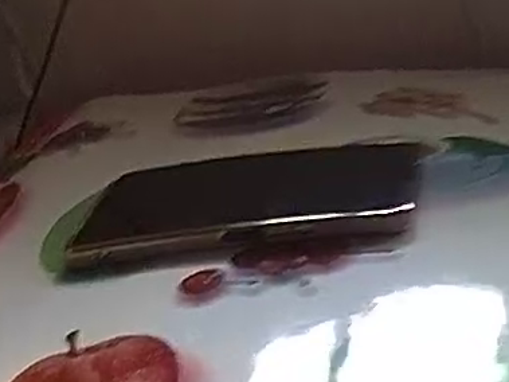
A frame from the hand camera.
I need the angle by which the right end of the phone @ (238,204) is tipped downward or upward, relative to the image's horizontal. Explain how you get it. Ends: right (420,186); left (60,235)
Result: 8 degrees up
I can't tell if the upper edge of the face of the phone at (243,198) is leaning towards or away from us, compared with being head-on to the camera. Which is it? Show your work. Normal (right, down, forward): [-0.19, -0.88, -0.44]
Result: Away
